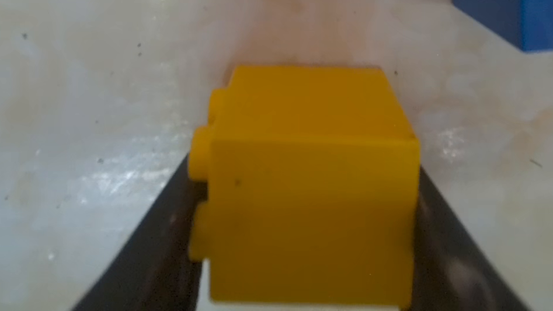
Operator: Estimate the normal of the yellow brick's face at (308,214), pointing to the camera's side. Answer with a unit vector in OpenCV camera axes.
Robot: (-0.02, 0.50, -0.87)
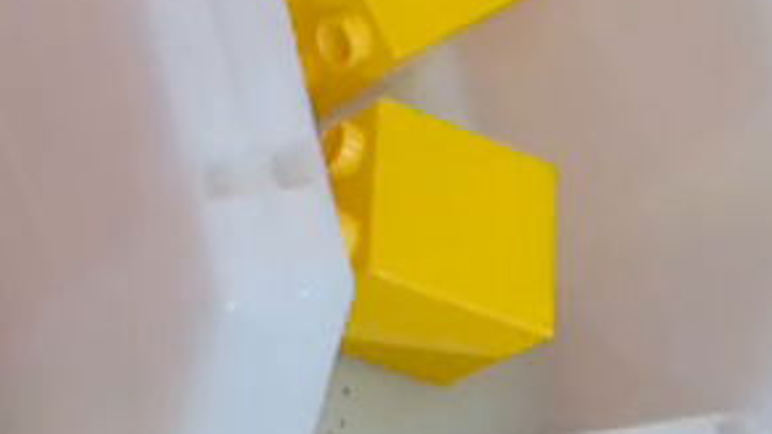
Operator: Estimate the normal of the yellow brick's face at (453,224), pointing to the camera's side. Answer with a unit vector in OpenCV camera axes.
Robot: (0.57, -0.31, -0.76)
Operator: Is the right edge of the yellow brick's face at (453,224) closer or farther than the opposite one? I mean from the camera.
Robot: farther
